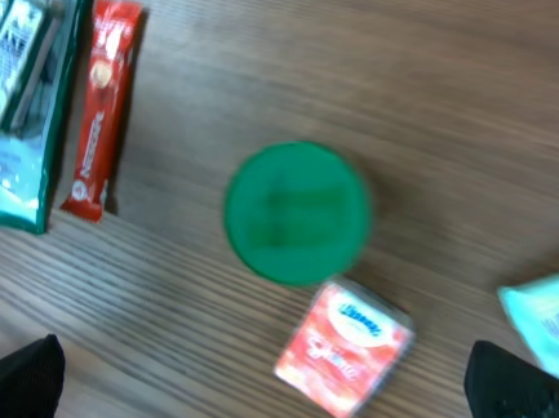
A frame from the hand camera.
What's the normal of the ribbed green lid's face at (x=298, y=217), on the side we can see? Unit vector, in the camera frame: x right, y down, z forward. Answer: (-0.23, 0.13, -0.96)
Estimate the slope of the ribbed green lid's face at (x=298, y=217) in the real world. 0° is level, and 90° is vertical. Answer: 1 degree
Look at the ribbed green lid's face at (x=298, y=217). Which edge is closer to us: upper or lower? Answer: the upper edge
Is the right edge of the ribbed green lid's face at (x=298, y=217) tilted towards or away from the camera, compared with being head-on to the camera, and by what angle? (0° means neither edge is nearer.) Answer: towards the camera by 11 degrees
